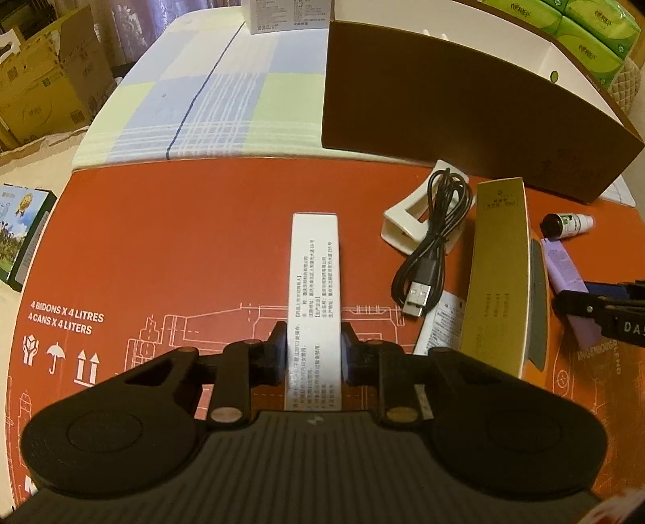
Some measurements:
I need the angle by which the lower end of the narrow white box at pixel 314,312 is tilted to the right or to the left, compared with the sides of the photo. 0°
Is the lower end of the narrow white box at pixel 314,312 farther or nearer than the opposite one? nearer
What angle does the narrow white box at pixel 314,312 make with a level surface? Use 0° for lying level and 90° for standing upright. 3°
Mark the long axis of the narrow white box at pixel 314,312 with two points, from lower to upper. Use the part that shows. 315,411 and 314,213
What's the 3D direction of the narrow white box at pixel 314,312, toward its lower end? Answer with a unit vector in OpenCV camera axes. x=0.02, y=0.89, z=-0.45
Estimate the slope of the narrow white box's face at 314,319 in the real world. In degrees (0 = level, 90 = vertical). 3°
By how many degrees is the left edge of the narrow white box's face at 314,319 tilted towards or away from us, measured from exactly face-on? towards by 1°
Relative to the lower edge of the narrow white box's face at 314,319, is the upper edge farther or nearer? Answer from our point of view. farther
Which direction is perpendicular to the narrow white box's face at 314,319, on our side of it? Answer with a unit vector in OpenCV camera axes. x=0.04, y=-0.45, z=-0.89
